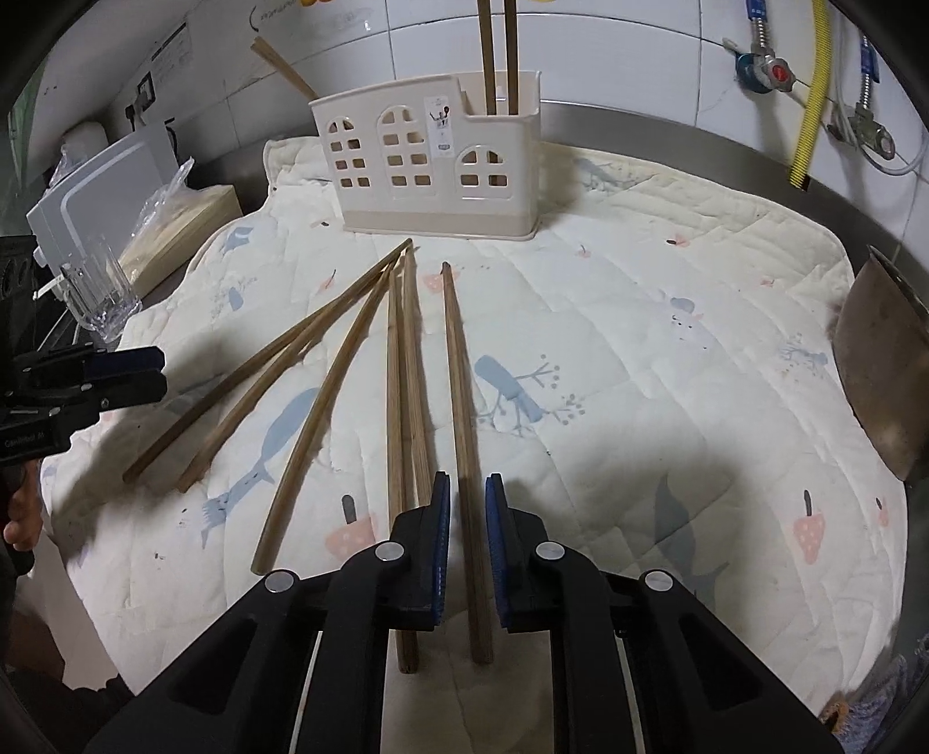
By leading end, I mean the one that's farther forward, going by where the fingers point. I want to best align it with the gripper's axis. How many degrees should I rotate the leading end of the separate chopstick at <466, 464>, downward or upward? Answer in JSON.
{"turn": "down", "degrees": 36}

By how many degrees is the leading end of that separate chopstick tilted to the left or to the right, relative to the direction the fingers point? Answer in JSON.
{"direction": "left", "degrees": 5}

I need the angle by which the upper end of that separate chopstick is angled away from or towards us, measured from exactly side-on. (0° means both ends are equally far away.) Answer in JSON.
{"direction": "away", "degrees": 40}

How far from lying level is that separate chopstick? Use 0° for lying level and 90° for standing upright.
0°

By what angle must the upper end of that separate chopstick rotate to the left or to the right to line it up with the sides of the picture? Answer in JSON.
{"turn": "right", "degrees": 5}

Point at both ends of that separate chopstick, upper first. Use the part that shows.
<449, 262> and <484, 664>

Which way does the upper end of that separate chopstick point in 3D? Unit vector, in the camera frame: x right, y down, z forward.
[-0.07, -0.74, 0.67]

